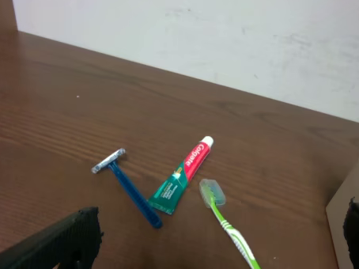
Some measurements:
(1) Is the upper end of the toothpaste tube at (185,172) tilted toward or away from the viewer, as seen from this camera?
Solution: away
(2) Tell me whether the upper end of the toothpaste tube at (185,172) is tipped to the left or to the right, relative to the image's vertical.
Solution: right
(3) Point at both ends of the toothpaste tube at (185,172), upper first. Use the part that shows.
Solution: (211,137) and (157,210)
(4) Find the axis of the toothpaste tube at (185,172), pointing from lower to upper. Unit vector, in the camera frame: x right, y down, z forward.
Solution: x=0.50, y=-0.55, z=0.67
